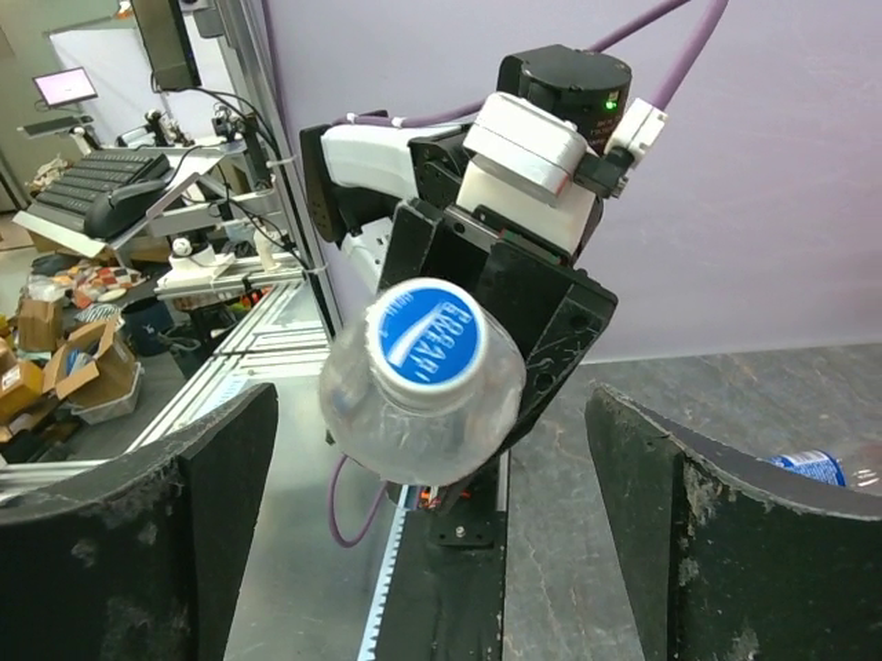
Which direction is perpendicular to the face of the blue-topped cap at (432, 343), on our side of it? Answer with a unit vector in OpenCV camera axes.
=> (-0.02, -0.22, -0.97)
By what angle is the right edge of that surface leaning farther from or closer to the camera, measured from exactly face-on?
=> 2 degrees closer to the camera
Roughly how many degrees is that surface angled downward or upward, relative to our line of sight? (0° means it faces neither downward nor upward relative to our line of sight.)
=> 11 degrees upward
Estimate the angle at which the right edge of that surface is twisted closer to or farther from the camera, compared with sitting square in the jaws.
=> 2 degrees closer to the camera
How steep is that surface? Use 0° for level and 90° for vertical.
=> 49 degrees
